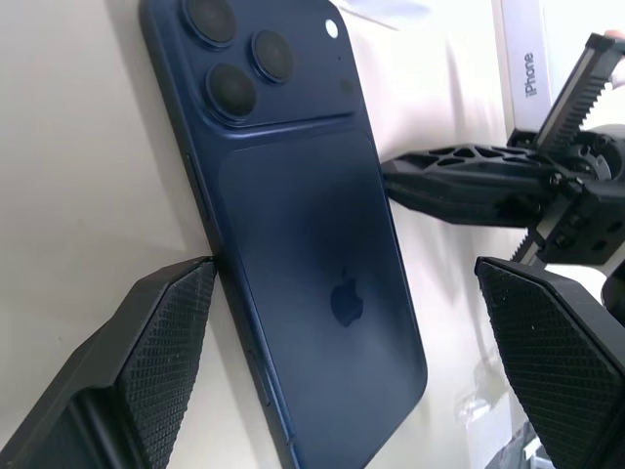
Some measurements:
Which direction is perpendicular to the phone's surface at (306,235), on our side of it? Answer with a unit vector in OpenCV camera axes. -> [0.70, -0.04, -0.71]
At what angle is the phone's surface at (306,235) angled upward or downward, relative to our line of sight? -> 3° up.
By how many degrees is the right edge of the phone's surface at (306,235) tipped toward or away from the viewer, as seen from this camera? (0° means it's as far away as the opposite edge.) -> 43° away.
